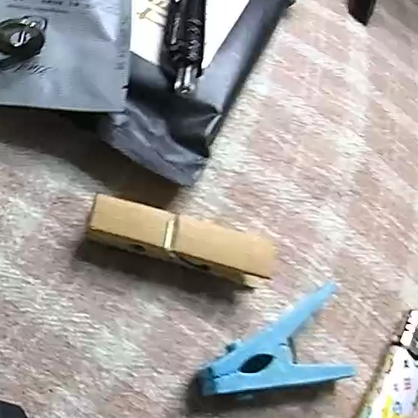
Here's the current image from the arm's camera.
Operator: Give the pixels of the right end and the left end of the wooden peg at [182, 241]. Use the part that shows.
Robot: [274, 269] and [87, 215]
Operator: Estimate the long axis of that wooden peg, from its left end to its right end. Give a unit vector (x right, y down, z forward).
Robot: [0.95, 0.24, 0.20]
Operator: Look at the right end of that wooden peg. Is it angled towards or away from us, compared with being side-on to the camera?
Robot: away
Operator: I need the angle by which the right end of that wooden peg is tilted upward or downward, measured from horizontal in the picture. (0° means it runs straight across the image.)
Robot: 16° down
